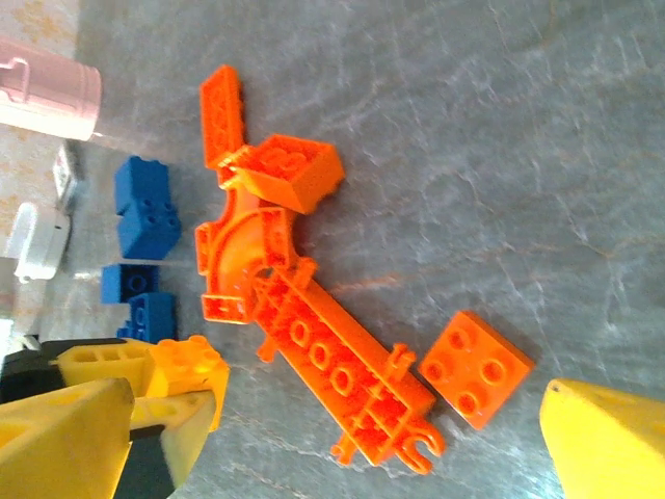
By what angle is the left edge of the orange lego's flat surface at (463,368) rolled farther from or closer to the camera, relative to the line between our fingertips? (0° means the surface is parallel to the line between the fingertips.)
39° farther
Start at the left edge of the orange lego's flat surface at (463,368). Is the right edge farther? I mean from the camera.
no
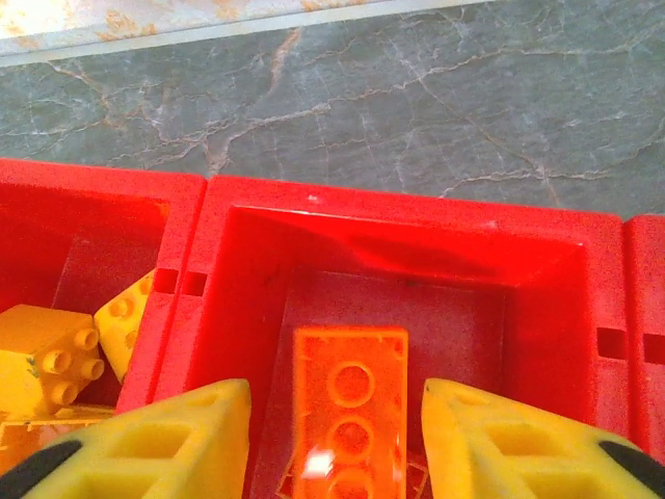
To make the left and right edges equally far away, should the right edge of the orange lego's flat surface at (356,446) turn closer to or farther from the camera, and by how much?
turn it 2° farther from the camera
